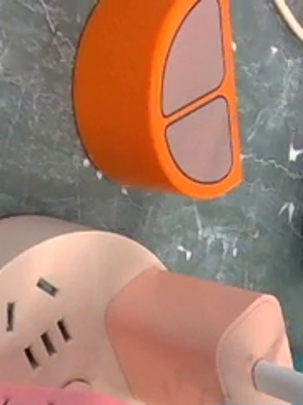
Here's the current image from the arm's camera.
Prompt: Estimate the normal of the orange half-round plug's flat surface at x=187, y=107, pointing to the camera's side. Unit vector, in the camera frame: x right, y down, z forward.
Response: x=0.75, y=0.14, z=-0.65

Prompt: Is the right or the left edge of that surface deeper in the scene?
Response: right

